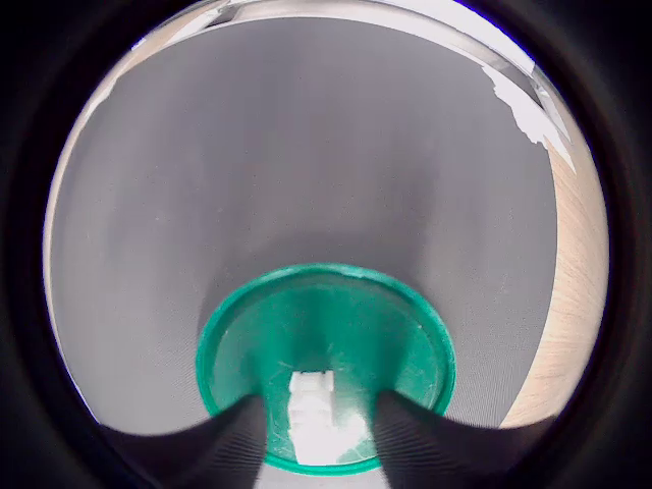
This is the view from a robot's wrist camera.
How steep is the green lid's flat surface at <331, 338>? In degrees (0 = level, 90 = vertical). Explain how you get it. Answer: Normal (right, down, forward): (-0.02, -0.07, -1.00)
Up: (-0.01, -0.09, -1.00)
Result: 1 degree
